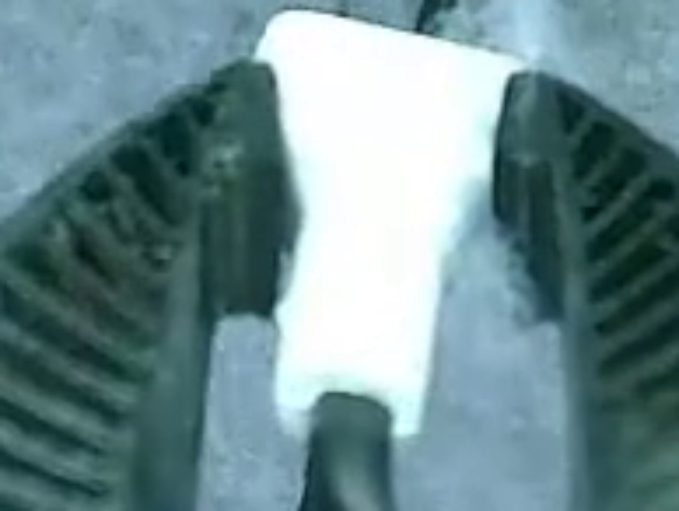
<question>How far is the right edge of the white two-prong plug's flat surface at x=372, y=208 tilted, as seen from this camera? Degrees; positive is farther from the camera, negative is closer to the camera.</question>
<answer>4</answer>
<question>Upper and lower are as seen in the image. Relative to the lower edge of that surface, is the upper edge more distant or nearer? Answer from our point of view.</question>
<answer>More distant</answer>
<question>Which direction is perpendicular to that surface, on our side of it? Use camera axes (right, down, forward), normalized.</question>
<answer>x=0.04, y=-0.55, z=-0.83</answer>
